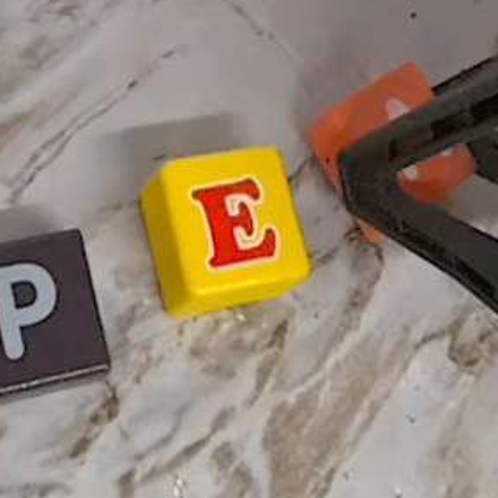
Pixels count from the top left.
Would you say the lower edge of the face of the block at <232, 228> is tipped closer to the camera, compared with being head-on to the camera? yes
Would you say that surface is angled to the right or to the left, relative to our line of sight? right
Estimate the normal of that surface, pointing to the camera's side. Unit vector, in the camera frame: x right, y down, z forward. x=0.31, y=-0.24, z=-0.92
